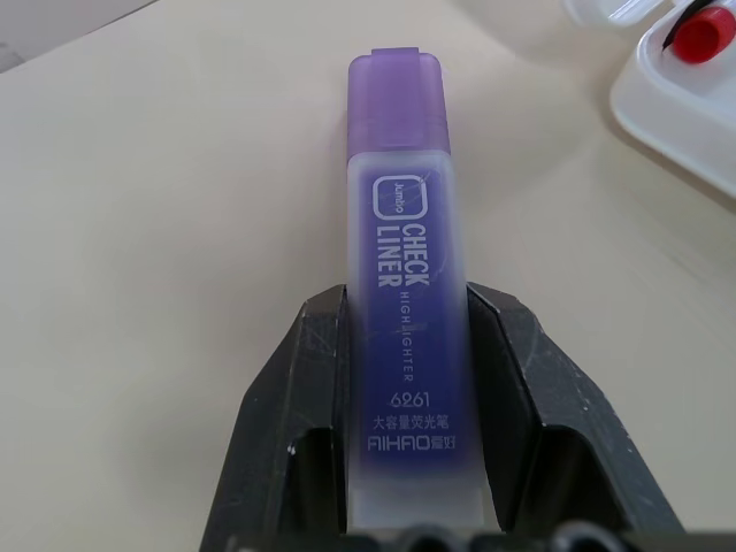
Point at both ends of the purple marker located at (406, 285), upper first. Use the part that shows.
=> (398, 47) and (413, 527)
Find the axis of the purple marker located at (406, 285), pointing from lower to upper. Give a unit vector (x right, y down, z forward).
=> (0.00, -0.91, 0.41)
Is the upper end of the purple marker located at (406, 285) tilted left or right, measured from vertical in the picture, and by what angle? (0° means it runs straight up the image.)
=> Left by 2 degrees.
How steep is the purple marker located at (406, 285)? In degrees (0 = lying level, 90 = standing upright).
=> 1 degree.
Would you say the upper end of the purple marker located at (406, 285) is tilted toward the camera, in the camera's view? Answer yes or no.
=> No.
